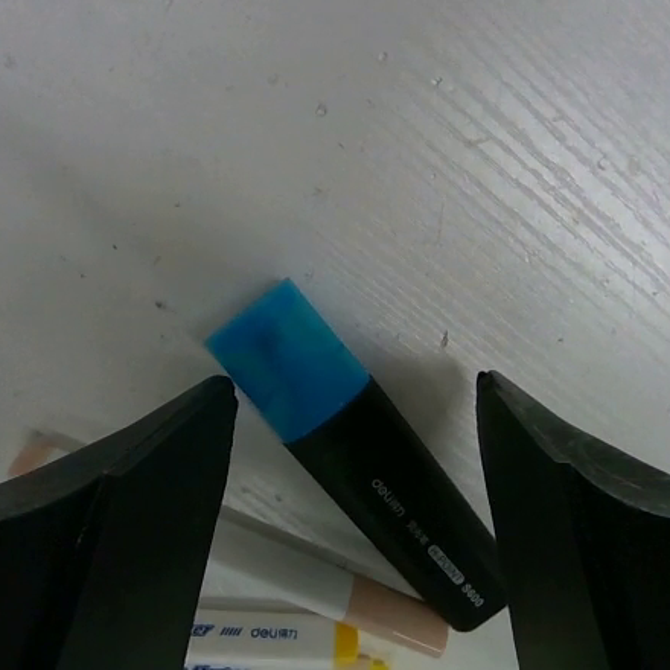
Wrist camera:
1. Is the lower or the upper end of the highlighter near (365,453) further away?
lower
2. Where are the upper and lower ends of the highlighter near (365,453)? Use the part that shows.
(244,309) and (498,610)
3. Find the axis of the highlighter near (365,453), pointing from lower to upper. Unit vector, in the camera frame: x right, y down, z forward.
x=-0.63, y=-0.77, z=-0.13
